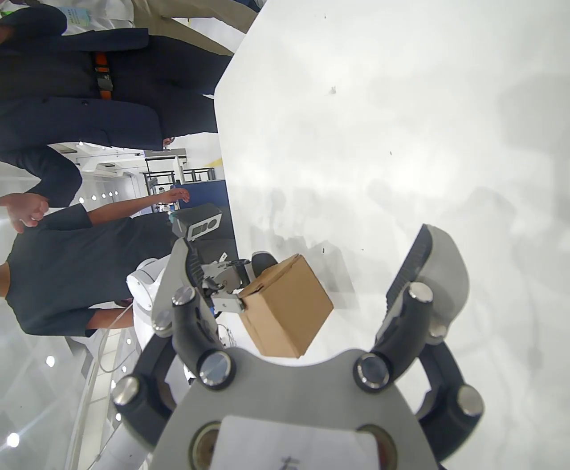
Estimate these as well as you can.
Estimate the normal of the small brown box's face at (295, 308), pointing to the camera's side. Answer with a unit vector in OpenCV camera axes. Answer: [0.54, -0.23, -0.81]
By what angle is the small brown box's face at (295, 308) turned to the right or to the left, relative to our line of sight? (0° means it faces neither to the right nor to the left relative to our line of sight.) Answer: To the right by 35 degrees
